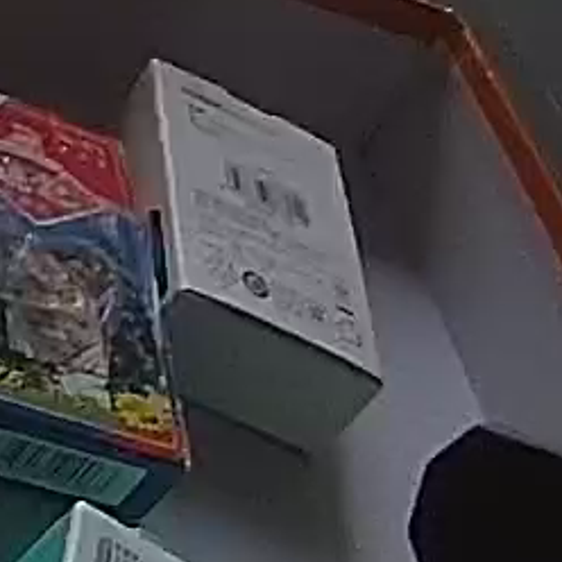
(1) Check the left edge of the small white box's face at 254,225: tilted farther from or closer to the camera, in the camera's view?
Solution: closer to the camera
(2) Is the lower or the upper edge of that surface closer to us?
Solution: the lower edge
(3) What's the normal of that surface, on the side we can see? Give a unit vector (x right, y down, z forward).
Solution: x=0.58, y=-0.64, z=-0.50
